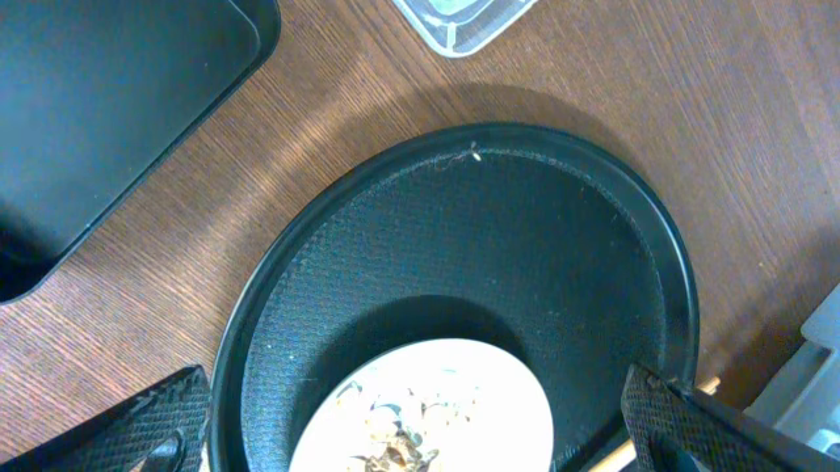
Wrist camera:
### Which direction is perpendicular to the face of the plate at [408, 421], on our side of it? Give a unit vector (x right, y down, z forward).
[0.32, 0.10, -0.94]

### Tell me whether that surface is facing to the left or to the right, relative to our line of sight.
Right

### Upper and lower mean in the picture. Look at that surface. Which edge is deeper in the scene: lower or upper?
Lower

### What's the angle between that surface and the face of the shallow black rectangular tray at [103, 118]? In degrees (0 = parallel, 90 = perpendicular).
4°

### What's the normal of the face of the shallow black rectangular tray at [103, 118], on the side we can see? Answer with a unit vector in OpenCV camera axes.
[0.31, 0.17, -0.94]

